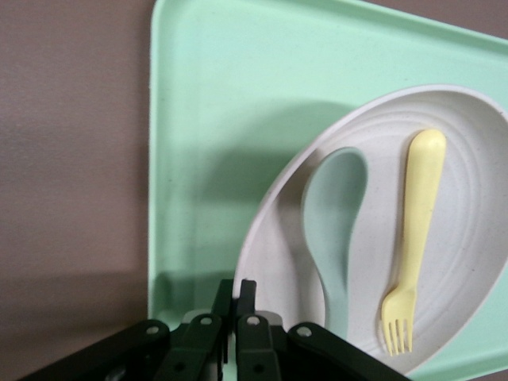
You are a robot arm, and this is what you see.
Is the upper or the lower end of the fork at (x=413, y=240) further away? lower
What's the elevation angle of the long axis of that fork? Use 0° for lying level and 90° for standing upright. 10 degrees
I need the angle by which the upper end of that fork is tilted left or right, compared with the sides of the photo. right by 10 degrees
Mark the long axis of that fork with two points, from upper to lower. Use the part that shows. (x=432, y=129) and (x=392, y=355)
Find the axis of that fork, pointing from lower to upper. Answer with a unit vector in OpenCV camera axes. x=0.00, y=-0.96, z=-0.29
